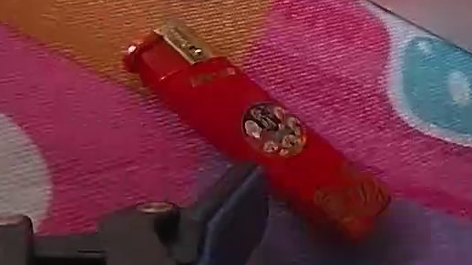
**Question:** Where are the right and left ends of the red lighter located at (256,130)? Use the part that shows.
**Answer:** (376,220) and (139,36)

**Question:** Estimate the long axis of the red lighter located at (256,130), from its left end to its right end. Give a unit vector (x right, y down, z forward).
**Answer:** (0.77, 0.60, -0.23)

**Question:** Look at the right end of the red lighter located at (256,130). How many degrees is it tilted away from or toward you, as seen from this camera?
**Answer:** 13 deg toward me

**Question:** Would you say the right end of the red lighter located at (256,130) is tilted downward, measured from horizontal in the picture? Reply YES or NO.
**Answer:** YES

